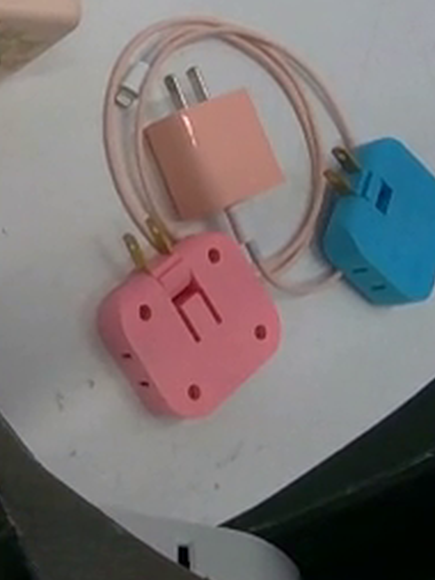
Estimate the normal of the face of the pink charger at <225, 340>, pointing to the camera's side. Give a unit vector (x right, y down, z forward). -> x=0.62, y=-0.12, z=-0.77
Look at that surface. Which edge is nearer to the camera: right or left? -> Left.
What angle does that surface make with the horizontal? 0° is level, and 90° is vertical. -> 3 degrees.
